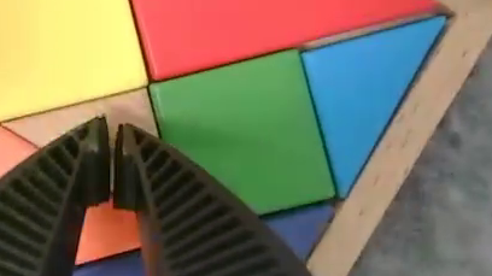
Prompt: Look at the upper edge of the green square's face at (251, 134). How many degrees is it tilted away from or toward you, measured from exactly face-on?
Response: 7° toward me

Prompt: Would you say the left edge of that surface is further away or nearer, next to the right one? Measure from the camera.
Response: Nearer

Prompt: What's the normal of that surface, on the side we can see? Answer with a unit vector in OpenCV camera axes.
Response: x=0.16, y=0.13, z=-0.98

